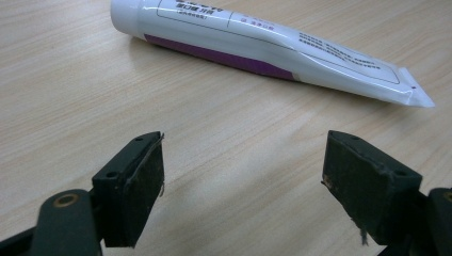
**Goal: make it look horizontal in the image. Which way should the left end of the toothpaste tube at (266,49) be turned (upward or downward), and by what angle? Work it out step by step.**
Ends: left (110,10); right (440,93)
Result: turn it downward by 14°

